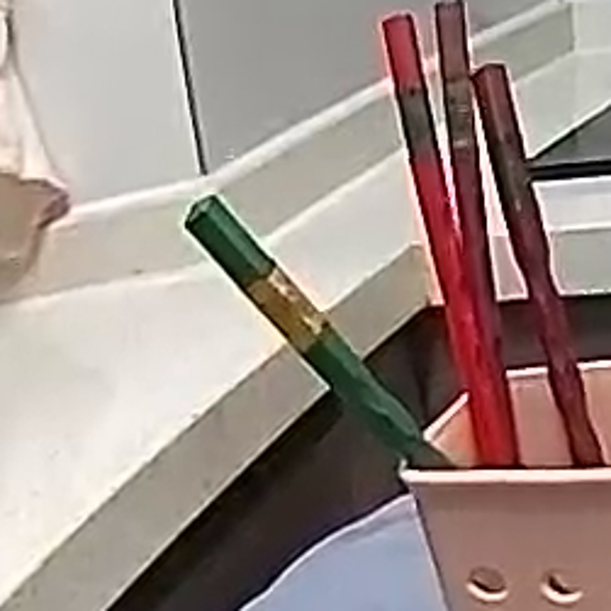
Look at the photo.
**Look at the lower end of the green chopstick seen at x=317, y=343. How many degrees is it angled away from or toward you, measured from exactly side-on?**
Away from me by 17°

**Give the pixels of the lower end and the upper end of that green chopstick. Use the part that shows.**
x=443, y=481 and x=194, y=205

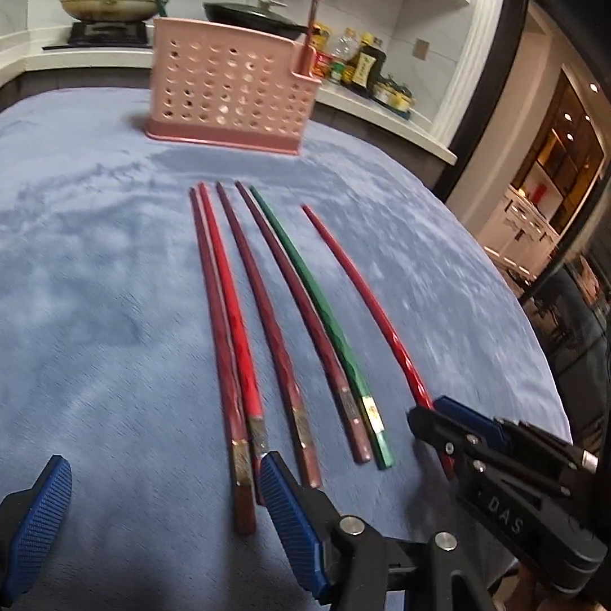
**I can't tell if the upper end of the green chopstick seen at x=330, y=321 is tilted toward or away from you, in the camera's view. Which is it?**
Away from me

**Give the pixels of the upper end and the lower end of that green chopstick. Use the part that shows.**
x=249, y=186 and x=389, y=467

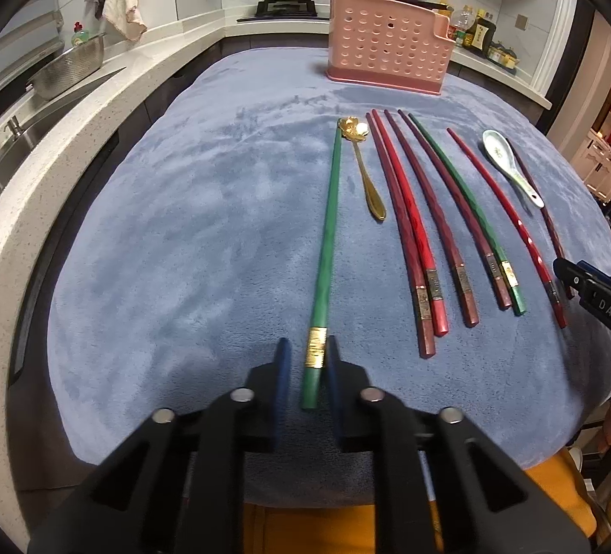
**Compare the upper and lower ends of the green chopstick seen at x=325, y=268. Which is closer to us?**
The lower end

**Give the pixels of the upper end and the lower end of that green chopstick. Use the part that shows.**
x=338, y=126 and x=307, y=410

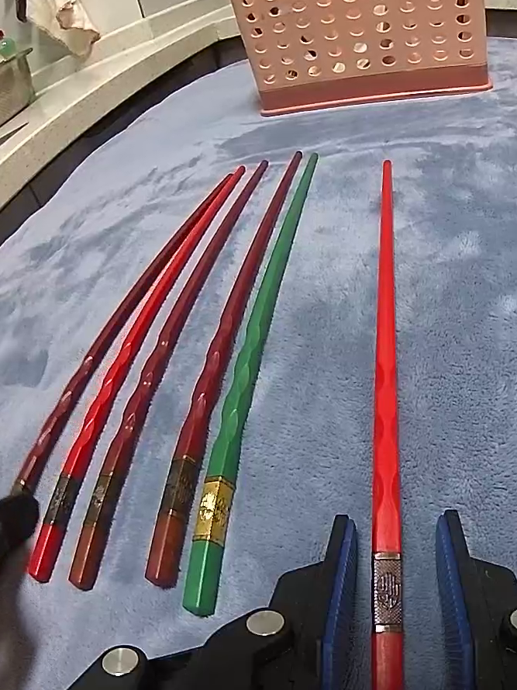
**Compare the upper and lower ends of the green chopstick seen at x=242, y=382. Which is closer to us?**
The lower end

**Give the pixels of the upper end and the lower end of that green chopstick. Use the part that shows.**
x=314, y=155 and x=197, y=616

